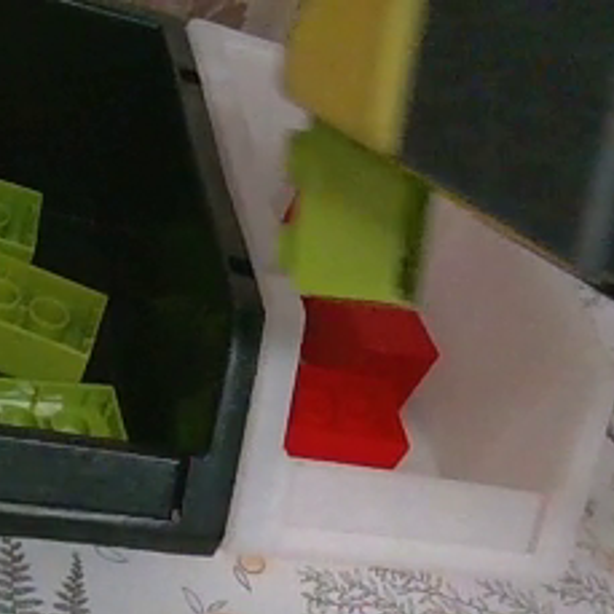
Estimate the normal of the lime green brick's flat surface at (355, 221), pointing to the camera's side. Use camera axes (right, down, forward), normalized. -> x=-0.30, y=0.01, z=-0.96
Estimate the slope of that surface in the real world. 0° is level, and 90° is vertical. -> 66 degrees
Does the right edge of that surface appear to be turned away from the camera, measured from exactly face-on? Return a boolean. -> false
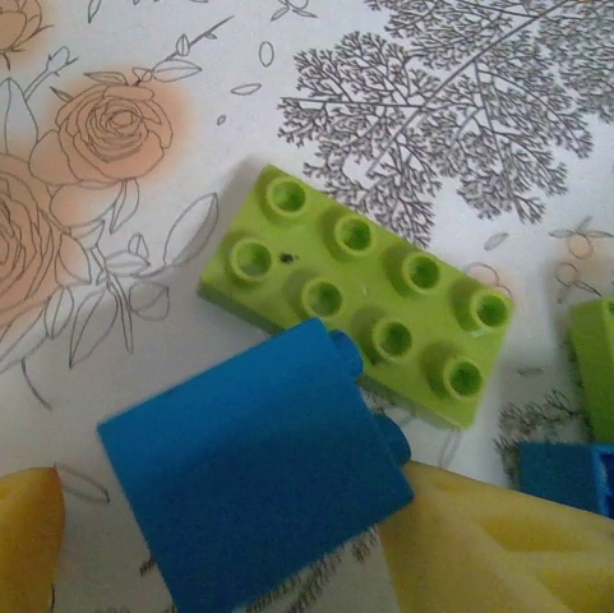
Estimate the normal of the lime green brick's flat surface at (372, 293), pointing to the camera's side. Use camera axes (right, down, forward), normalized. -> x=0.29, y=-0.20, z=-0.94
